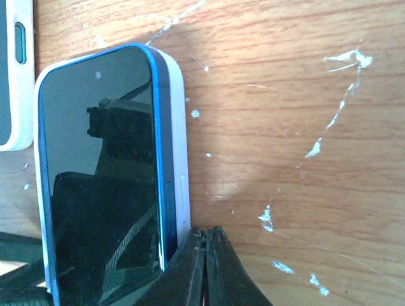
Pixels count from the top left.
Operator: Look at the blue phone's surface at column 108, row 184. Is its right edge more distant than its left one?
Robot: no
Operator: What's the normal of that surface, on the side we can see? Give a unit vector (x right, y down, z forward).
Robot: (-0.43, 0.07, -0.90)
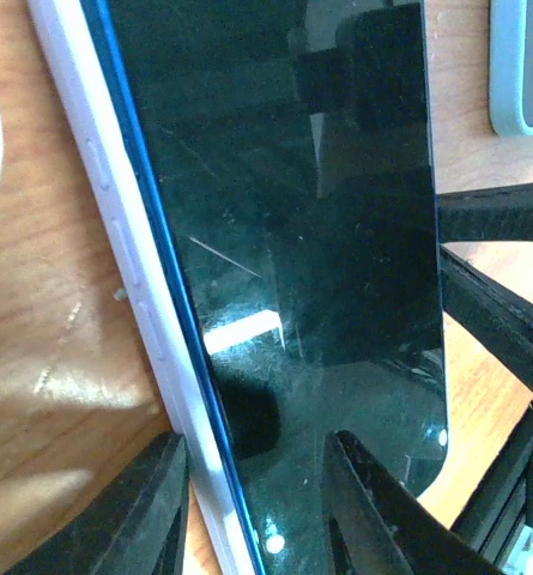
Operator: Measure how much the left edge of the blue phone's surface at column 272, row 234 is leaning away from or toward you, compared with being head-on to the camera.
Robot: 39° toward me
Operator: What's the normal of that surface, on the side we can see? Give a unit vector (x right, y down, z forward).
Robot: (0.62, 0.17, -0.77)
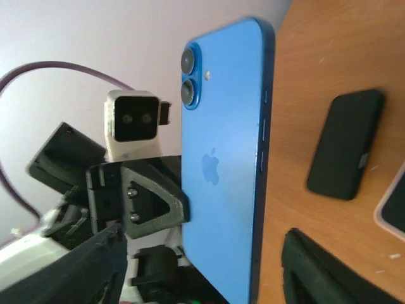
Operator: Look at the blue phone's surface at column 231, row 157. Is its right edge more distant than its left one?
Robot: no
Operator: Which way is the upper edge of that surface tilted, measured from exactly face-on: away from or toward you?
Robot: toward me
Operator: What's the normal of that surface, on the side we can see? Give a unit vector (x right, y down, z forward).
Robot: (-0.82, 0.10, -0.56)
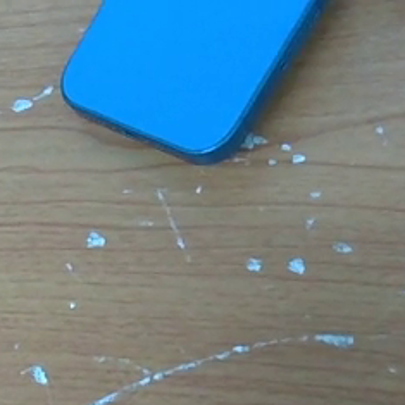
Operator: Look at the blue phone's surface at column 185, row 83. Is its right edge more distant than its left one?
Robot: no
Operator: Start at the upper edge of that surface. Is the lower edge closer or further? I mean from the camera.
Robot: closer
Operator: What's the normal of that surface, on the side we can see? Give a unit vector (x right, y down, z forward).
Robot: (-0.38, -0.42, -0.82)
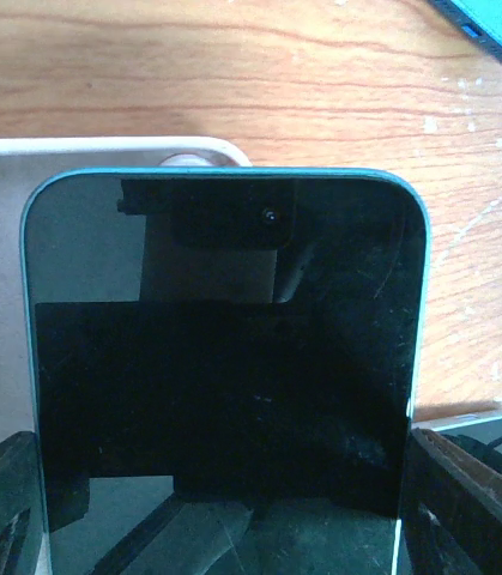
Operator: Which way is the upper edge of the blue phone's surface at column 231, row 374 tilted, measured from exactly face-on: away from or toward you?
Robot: toward me
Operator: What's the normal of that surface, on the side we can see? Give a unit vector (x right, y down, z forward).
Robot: (0.10, 0.17, -0.98)
